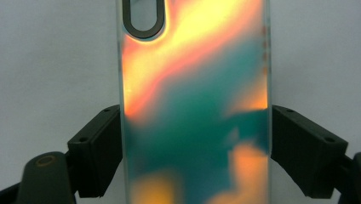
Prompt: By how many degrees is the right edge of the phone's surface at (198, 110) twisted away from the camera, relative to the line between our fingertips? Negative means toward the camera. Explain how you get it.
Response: Normal (right, down, forward): x=0.01, y=0.06, z=-1.00
Line between the fingertips: x=1.00, y=0.01, z=0.00
Result: 0

